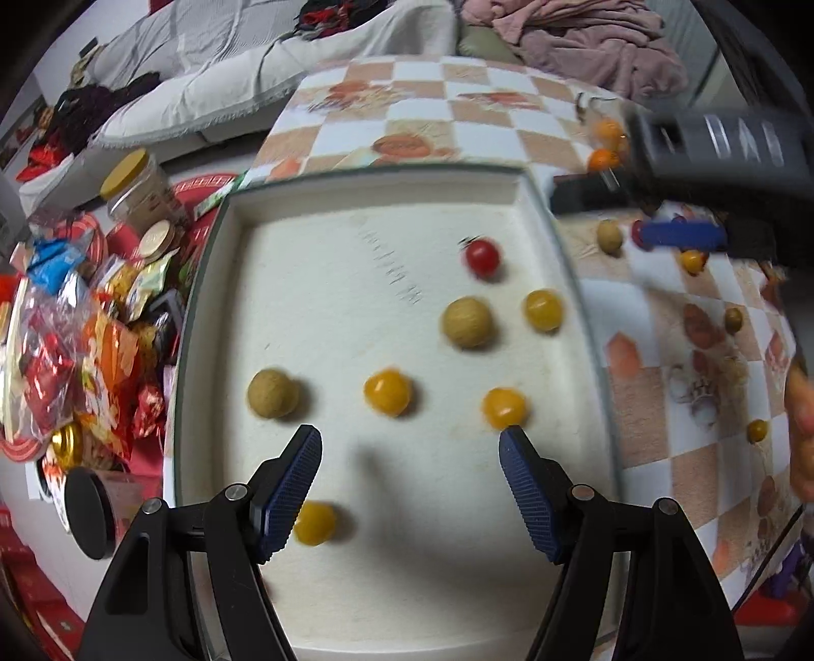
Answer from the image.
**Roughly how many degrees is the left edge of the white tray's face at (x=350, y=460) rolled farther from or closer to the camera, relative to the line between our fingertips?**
0°.

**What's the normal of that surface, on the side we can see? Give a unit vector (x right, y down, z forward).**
(0.00, -0.40, -0.92)

